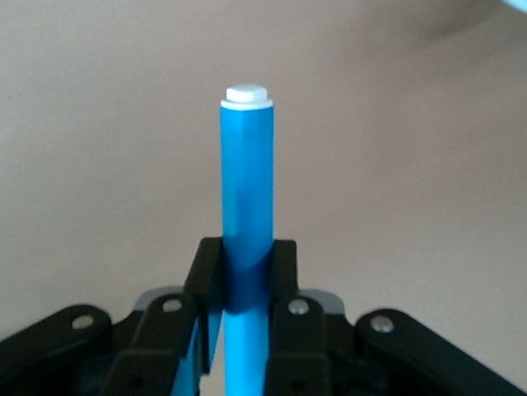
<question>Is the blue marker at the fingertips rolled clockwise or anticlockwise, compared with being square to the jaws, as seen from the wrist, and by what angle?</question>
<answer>clockwise by 2 deg</answer>
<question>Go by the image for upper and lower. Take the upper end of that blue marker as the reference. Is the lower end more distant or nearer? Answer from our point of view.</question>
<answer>more distant</answer>
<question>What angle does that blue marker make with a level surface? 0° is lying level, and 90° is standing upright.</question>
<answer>17 deg</answer>
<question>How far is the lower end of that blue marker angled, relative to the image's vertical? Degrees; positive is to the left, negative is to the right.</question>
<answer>1</answer>
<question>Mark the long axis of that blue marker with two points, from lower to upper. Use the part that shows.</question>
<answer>245,395 and 249,84</answer>
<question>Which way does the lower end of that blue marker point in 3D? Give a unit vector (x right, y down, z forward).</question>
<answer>(-0.01, 0.94, 0.34)</answer>
